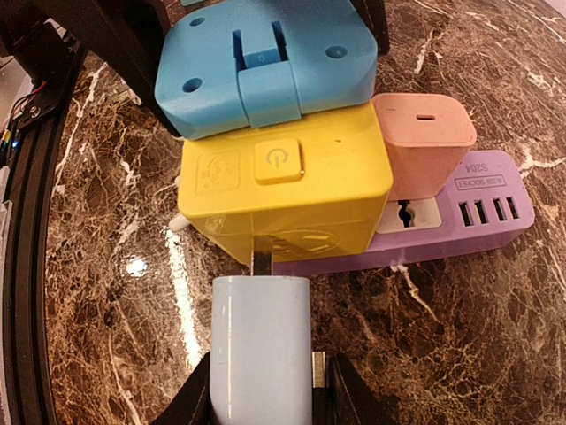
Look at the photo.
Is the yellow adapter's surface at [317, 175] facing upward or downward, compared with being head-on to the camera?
upward
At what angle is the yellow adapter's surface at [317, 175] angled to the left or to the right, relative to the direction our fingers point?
to the left by 13°
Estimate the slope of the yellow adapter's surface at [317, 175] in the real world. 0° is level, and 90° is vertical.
7°
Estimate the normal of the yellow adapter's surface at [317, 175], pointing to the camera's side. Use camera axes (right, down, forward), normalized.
[-0.15, -0.30, -0.94]
